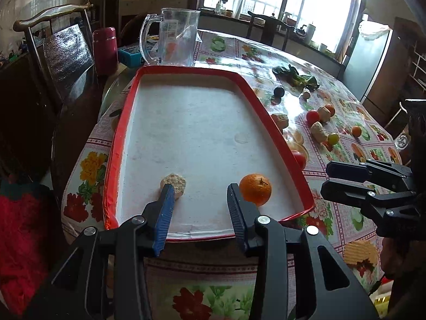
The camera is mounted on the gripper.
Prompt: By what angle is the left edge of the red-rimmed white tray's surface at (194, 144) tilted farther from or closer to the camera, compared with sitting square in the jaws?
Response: 8° closer to the camera

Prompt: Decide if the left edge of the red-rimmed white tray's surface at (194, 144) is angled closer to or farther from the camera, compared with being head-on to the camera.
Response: closer to the camera

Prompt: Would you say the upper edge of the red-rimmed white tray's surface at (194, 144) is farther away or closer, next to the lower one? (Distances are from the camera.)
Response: farther away

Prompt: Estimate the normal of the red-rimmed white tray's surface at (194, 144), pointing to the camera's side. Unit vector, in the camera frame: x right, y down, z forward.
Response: [0.20, -0.59, -0.78]

